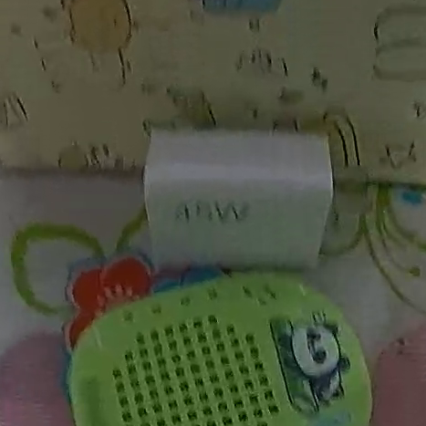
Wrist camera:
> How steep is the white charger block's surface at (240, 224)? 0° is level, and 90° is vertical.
87 deg.
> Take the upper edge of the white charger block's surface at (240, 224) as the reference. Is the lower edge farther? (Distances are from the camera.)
Yes.
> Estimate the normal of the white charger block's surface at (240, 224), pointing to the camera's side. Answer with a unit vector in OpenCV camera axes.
[-0.03, 0.78, -0.63]
